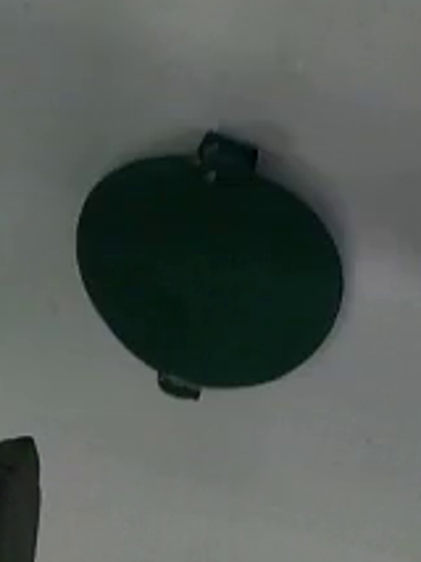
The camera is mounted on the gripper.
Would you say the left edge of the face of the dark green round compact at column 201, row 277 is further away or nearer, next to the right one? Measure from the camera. further away
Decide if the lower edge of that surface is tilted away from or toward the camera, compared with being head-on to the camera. away
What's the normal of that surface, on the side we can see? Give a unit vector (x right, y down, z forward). [-0.30, 0.47, -0.83]
